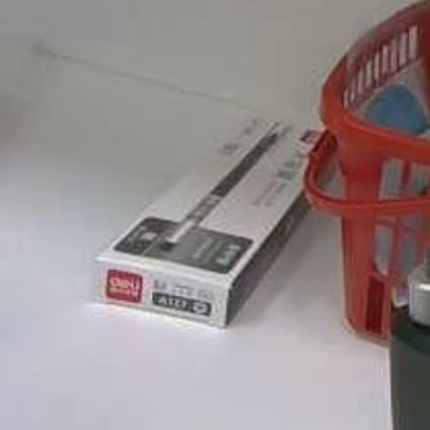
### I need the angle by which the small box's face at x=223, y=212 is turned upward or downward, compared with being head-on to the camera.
55 deg up

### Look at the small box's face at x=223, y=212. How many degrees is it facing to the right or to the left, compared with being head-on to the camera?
5 deg right

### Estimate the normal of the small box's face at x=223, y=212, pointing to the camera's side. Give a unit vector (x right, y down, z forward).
(0.05, -0.82, -0.57)

